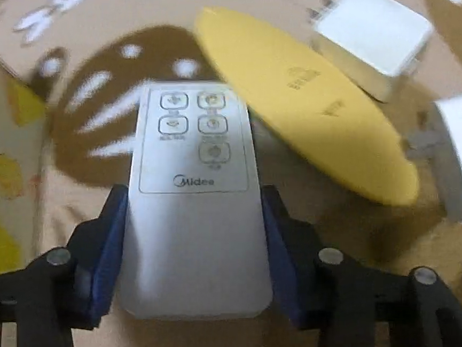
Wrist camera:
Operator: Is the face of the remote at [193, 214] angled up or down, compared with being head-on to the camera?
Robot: up
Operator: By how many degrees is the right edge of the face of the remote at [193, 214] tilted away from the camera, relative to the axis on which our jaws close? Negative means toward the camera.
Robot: 3
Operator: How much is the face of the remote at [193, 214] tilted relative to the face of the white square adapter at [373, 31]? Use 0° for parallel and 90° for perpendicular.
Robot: 26°
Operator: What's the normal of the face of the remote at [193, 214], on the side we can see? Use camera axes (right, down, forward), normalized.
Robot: (0.15, -0.50, -0.85)
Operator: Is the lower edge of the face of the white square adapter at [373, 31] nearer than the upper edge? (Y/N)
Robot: Y
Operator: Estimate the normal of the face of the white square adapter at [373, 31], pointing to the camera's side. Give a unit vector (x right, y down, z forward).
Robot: (-0.27, -0.33, -0.91)
